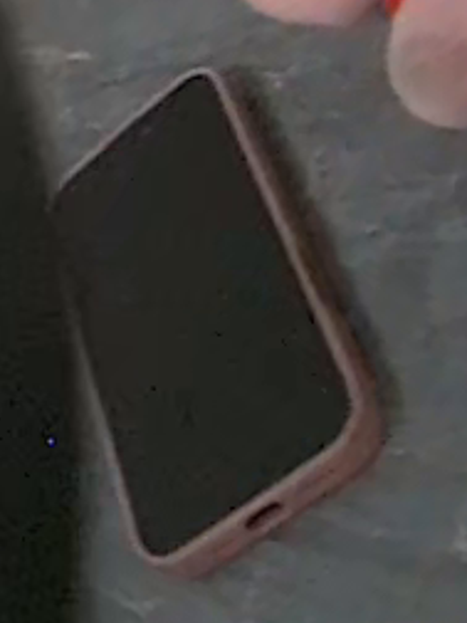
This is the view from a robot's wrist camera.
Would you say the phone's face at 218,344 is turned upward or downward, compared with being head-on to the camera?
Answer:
upward
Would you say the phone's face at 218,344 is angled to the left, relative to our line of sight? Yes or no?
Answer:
yes
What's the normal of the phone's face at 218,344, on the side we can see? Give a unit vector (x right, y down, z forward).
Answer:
(-0.62, -0.45, -0.64)
